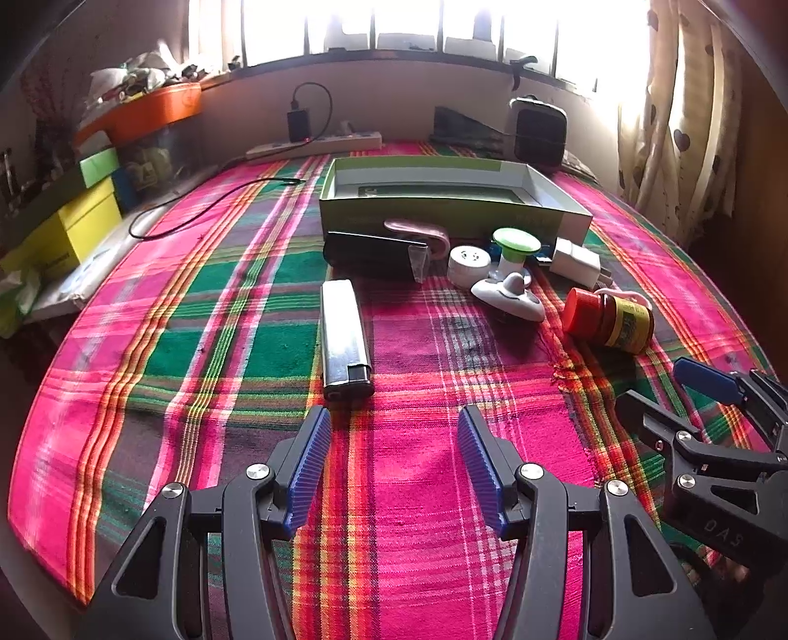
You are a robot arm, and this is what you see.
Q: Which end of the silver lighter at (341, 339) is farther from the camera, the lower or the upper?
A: the upper end
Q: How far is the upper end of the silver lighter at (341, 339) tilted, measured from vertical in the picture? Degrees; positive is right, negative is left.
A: -6
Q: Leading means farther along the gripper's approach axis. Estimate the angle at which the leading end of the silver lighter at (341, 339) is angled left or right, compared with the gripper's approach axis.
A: left by 13 deg
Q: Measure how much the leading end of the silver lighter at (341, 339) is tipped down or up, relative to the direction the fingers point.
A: up by 31 deg
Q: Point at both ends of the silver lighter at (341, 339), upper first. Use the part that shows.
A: (335, 279) and (349, 399)
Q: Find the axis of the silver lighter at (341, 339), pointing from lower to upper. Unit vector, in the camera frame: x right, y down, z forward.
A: x=-0.20, y=-0.68, z=0.71
